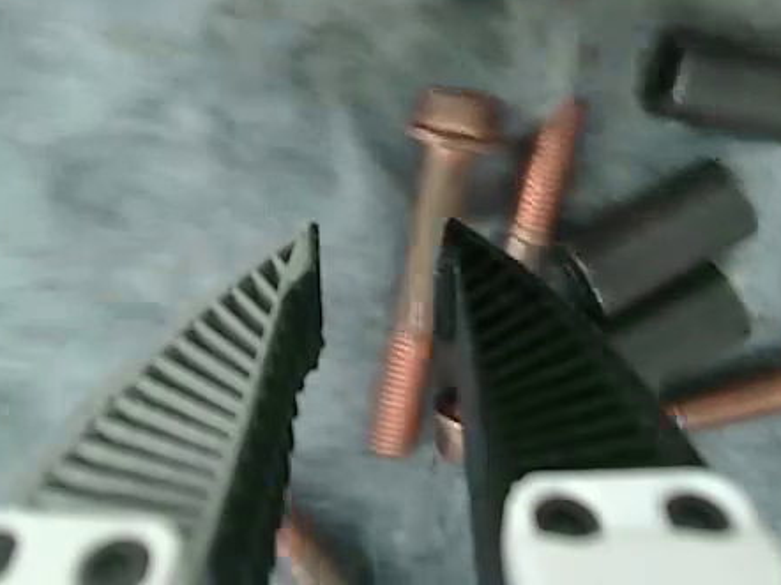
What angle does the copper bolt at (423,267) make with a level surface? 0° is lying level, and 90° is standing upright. 3 degrees.
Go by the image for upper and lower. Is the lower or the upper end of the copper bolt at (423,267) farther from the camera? Lower.
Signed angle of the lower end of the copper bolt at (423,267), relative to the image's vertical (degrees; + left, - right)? 12
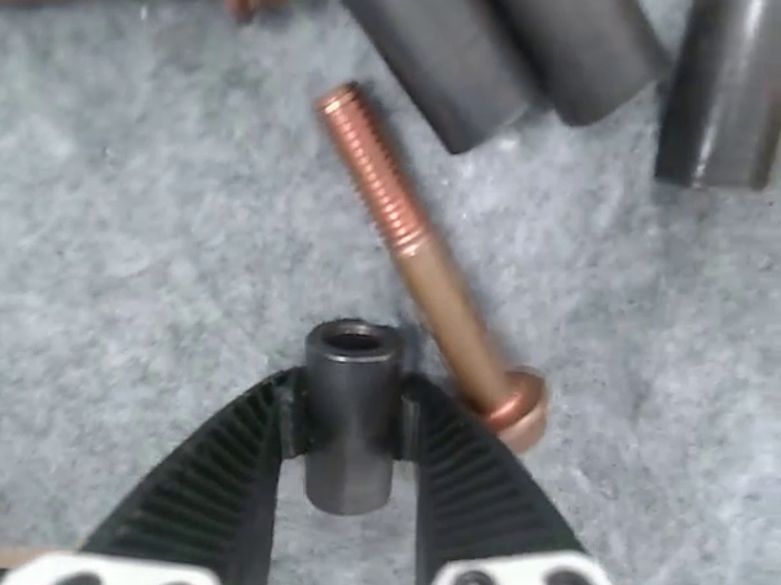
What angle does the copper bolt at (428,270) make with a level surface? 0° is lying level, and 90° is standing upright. 2 degrees.
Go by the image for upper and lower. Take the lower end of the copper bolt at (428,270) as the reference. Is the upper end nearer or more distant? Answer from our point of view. Nearer.
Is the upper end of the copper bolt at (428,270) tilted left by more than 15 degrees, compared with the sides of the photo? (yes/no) Yes.
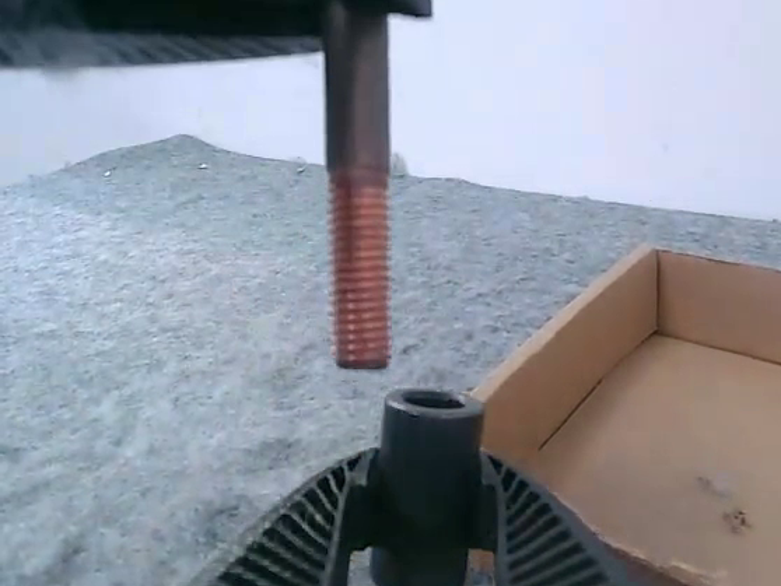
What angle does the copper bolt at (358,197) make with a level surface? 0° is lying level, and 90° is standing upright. 65 degrees.
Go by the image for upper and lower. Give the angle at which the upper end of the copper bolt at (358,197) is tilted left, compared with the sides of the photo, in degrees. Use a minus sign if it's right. 2
